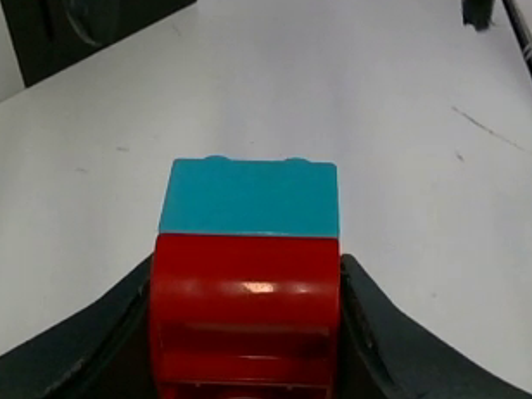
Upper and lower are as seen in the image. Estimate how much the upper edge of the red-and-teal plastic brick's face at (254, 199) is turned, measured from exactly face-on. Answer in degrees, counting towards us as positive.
-39
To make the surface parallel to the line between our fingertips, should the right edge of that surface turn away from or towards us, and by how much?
Turn it 1 degree towards us.
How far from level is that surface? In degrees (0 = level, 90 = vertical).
5 degrees.
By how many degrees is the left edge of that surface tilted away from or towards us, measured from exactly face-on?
1 degree away.
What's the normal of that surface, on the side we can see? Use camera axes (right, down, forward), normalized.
[0.00, -0.63, -0.78]
